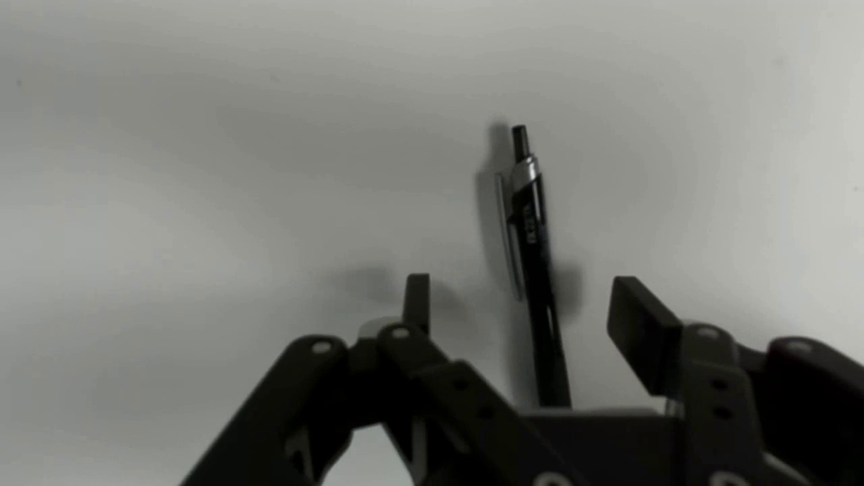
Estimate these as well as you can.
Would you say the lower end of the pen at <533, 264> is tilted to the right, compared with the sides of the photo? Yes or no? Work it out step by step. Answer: Ends: lower <554, 407>; upper <513, 126>
Result: Yes.
